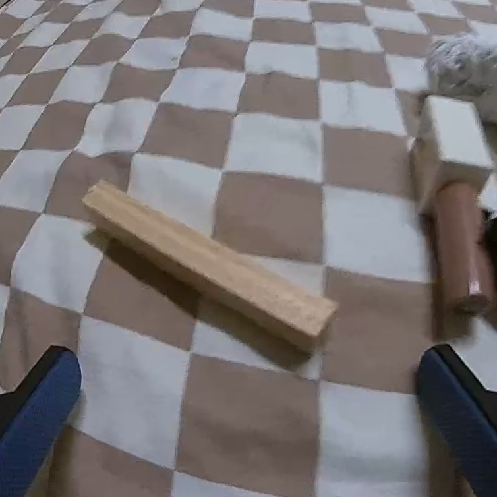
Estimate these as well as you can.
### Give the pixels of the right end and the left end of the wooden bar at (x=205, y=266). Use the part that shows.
(x=327, y=334) and (x=85, y=194)

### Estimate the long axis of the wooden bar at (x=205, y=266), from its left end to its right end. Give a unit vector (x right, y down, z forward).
[0.82, 0.43, -0.37]

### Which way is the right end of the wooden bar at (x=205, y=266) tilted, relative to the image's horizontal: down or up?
down

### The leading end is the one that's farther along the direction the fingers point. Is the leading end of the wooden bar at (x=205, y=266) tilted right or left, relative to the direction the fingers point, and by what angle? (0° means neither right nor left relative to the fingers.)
59° left

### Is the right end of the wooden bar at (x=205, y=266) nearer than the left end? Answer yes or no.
yes

